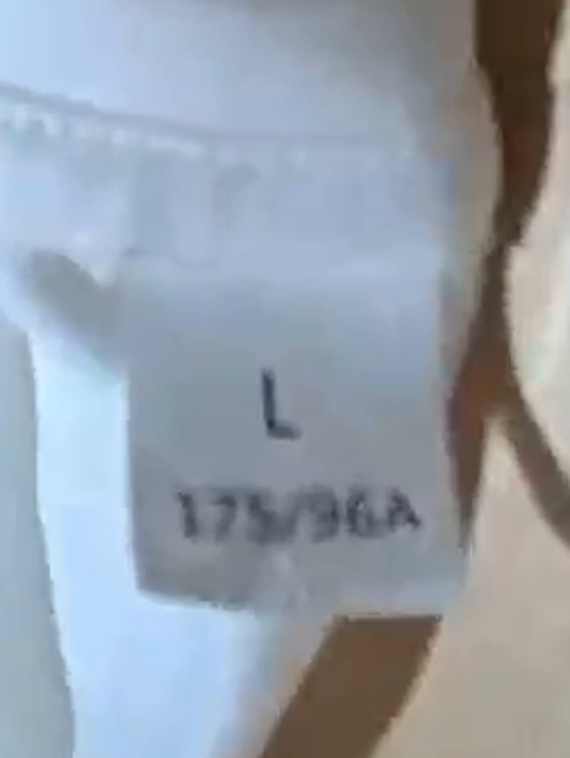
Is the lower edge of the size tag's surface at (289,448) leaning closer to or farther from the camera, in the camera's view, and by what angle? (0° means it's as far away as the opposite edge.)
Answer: 17° closer.
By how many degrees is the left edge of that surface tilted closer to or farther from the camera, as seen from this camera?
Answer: 4° closer.
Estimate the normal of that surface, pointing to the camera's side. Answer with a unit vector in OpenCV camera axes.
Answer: [0.07, -0.31, -0.95]
